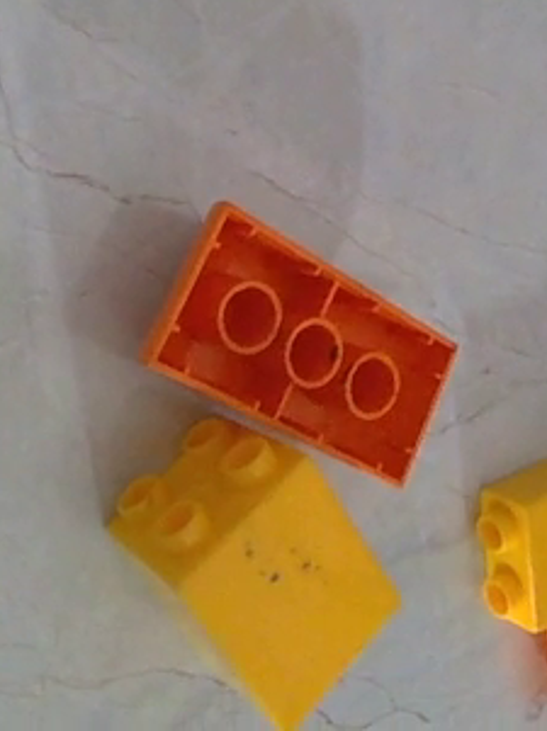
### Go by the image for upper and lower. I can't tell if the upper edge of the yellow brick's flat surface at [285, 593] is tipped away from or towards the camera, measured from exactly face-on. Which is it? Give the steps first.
Normal (right, down, forward): x=0.51, y=0.16, z=-0.85
Result: Towards.

